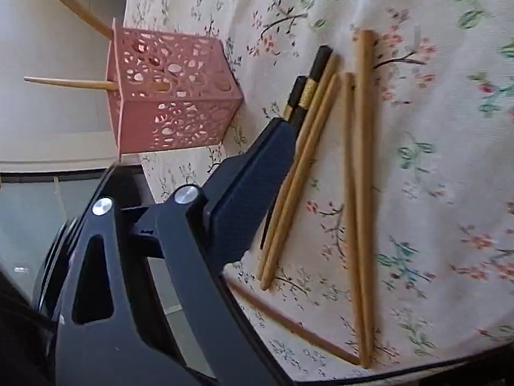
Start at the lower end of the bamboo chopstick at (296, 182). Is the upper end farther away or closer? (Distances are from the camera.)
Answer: Closer
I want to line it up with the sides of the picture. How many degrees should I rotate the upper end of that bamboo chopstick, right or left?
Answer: Turn it 20° left
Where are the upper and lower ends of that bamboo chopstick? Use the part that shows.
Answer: (338, 75) and (262, 289)
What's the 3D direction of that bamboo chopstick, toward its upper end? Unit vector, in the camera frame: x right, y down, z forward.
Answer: x=0.21, y=-0.67, z=-0.71
